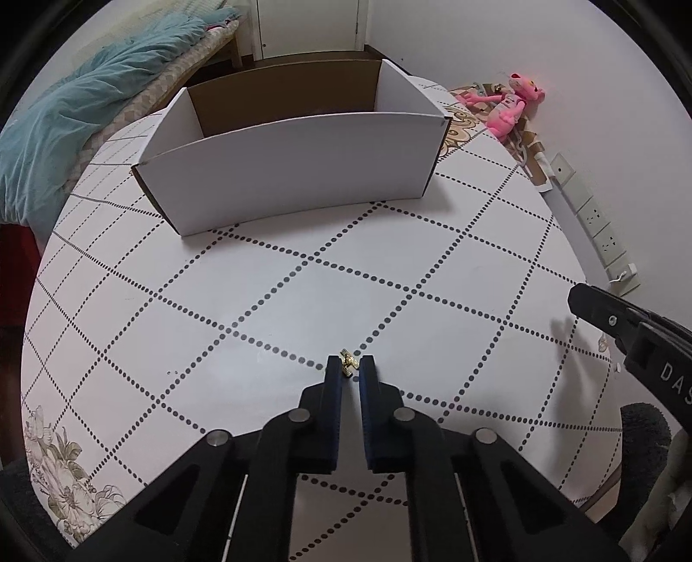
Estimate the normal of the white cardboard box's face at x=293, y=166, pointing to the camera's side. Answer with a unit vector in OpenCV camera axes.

[0.19, 0.89, -0.41]

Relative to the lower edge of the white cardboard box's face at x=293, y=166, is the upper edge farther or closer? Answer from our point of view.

Closer.

